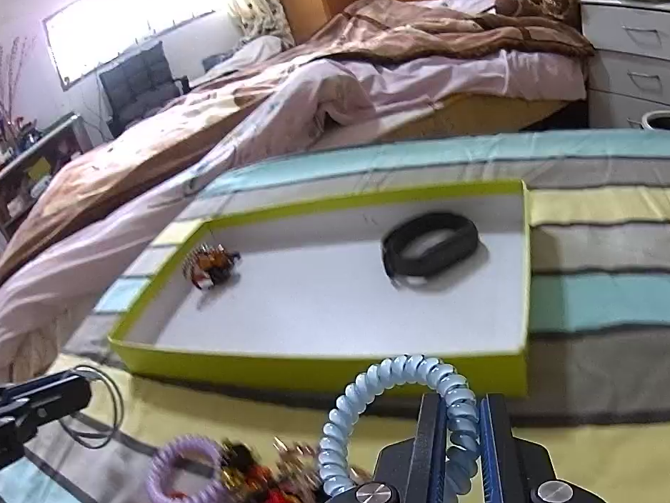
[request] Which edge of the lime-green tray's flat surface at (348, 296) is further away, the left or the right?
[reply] Left
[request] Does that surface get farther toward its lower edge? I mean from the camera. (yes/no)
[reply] No
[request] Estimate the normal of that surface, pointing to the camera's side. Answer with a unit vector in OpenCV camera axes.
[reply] (-0.33, -0.78, -0.53)
